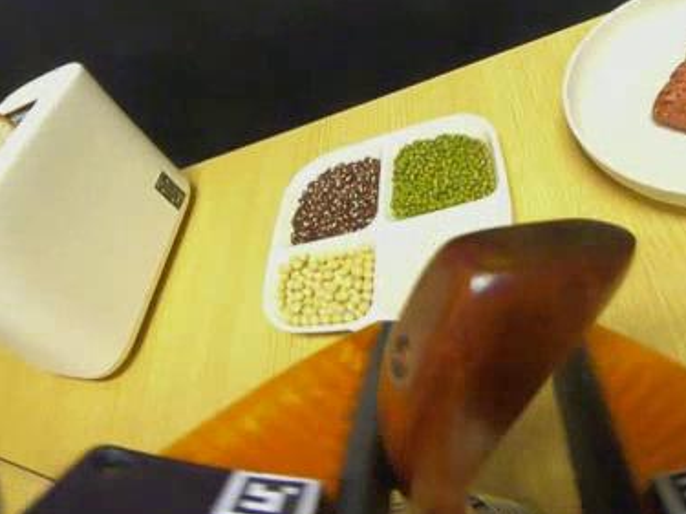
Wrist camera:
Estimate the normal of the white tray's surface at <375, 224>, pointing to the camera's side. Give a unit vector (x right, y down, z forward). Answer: (-0.52, -0.52, -0.68)
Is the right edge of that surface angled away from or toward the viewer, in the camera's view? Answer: Toward.
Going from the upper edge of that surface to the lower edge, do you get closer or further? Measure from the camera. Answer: Closer.
